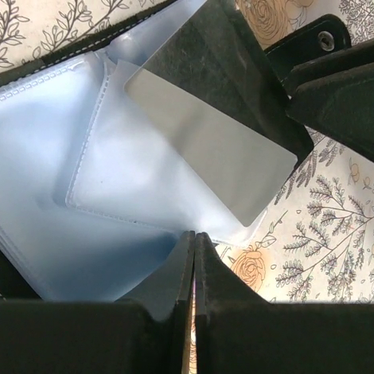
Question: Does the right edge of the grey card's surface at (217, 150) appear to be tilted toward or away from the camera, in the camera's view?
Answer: Away from the camera

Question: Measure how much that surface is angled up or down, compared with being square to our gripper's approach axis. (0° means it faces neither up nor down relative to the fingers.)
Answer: Up by 32°

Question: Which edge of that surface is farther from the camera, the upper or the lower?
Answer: The lower edge

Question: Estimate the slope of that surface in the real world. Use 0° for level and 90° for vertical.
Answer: 20°

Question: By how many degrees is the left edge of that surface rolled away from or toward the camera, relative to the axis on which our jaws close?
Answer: Toward the camera by 21°

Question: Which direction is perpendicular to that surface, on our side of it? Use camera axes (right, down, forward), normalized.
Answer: x=0.32, y=0.26, z=-0.91

